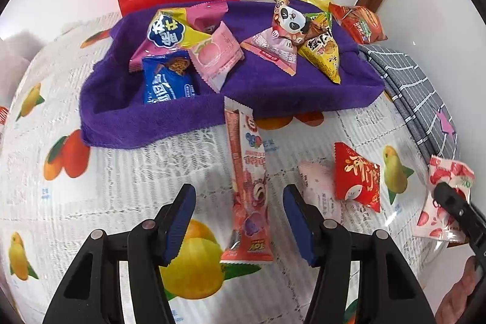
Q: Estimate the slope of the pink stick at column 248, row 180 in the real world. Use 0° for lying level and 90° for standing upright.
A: 14°
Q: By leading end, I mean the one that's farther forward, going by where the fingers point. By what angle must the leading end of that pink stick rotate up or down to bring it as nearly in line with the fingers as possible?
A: turn it down by 62°
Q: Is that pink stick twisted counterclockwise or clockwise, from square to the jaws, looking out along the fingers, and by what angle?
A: counterclockwise by 5°
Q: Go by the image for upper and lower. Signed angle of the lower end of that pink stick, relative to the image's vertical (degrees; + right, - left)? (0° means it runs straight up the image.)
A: 4
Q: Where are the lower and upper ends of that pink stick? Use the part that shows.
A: column 254, row 264 and column 241, row 96
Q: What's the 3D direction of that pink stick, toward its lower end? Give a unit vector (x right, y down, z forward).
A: x=0.07, y=0.99, z=-0.10
